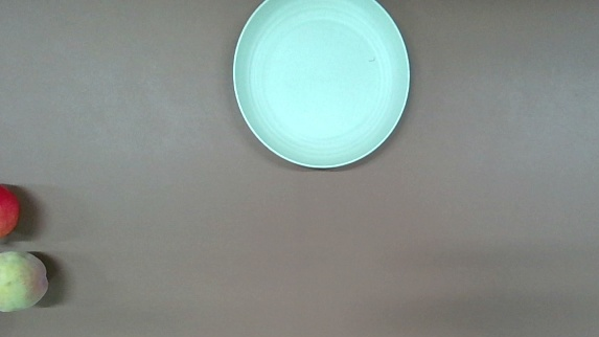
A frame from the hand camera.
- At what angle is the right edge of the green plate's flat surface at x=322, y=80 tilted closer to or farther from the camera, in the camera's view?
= 0 degrees
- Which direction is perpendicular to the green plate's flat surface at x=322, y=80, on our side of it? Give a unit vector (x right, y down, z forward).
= x=-0.05, y=0.01, z=-1.00
